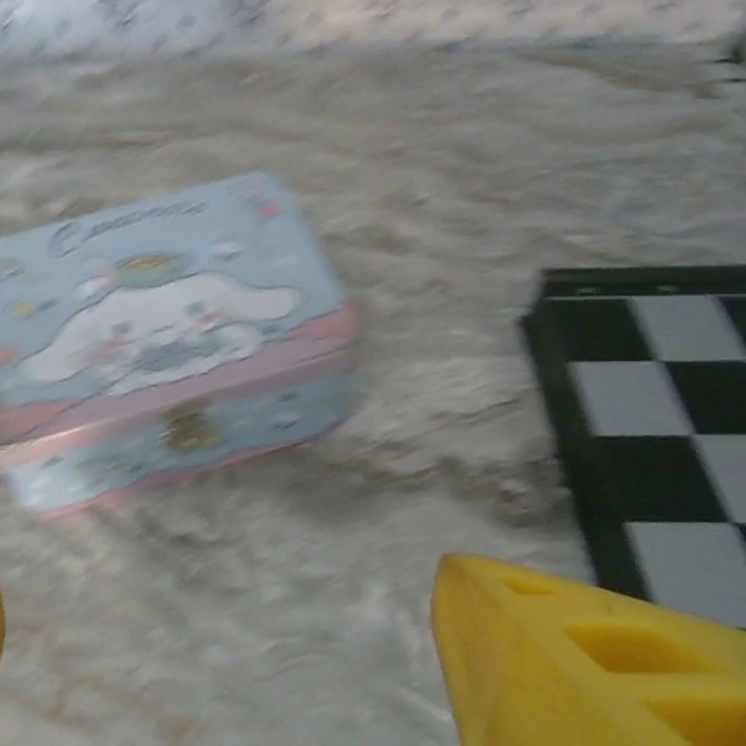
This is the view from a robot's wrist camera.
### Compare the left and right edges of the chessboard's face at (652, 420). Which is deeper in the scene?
Right.

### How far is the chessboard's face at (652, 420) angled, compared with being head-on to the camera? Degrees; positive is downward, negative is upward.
-35

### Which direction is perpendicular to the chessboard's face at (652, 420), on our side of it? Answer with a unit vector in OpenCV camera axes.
x=0.11, y=-0.58, z=-0.81

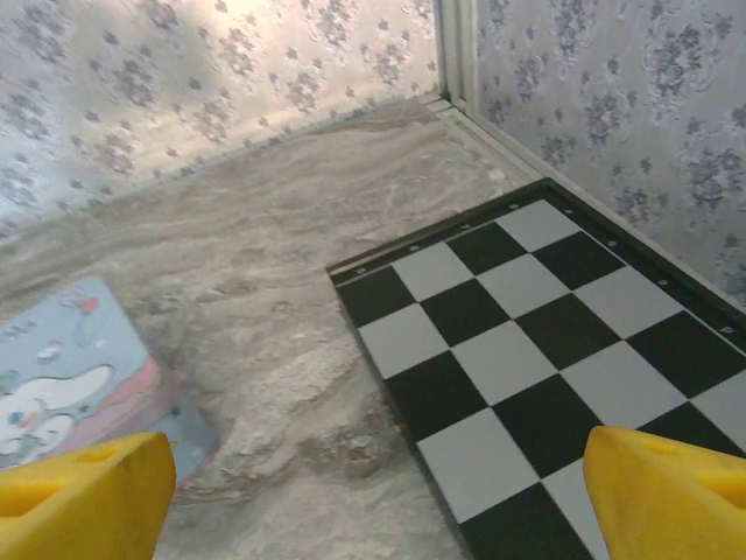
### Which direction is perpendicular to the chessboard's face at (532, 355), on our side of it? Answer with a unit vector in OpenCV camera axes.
x=-0.18, y=-0.70, z=-0.70

